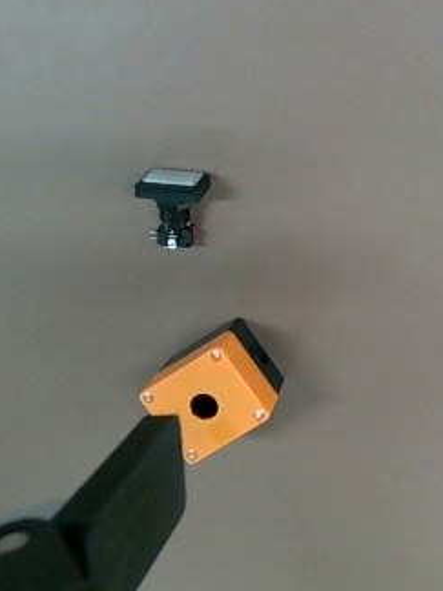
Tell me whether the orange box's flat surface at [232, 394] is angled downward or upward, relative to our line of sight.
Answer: Downward
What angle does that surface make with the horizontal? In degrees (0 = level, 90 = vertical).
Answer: 2 degrees
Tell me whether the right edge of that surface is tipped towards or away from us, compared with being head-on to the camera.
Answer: Towards us
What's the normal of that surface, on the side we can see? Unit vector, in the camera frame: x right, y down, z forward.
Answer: x=-0.29, y=0.32, z=-0.90
